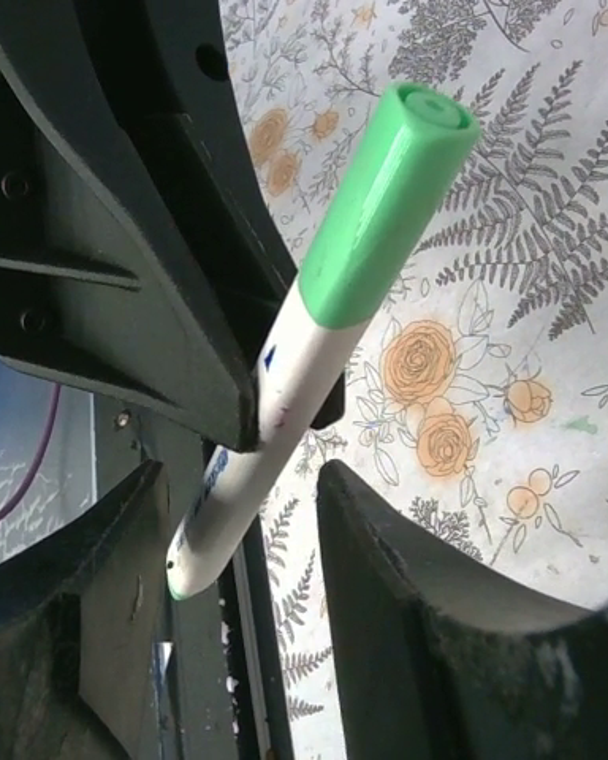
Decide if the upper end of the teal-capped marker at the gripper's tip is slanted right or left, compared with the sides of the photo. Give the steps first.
Ends: upper column 441, row 94; lower column 180, row 599
Result: Right.
